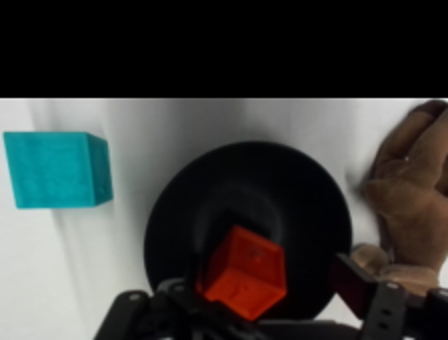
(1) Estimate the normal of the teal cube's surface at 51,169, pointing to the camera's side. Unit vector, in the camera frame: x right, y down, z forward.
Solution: x=0.18, y=-0.03, z=-0.98
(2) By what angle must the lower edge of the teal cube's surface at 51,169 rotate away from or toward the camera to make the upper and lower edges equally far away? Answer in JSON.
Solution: {"turn": "none", "degrees": 0}
